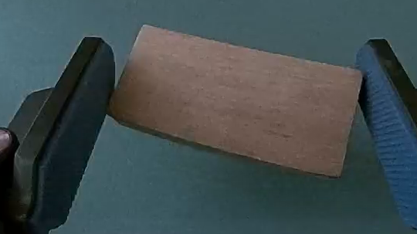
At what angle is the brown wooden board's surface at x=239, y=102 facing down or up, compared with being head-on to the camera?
up by 12°
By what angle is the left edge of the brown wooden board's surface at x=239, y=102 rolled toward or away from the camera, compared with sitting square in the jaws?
away by 9°
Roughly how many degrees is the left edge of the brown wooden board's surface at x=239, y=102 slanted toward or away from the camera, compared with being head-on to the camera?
away by 8°
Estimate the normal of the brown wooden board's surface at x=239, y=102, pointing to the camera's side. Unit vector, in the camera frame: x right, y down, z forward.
(-0.19, -0.18, -0.96)
